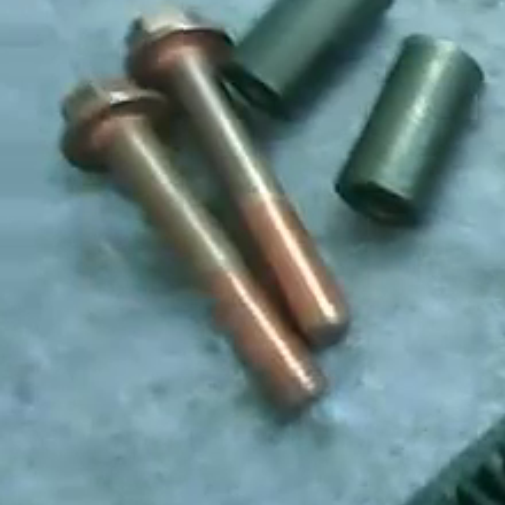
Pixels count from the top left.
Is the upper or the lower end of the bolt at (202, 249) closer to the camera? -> Lower
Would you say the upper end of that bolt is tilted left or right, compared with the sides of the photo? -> Left
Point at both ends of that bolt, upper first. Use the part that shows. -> (83, 83) and (312, 402)
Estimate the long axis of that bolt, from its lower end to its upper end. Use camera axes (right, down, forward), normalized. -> x=-0.50, y=-0.75, z=0.44
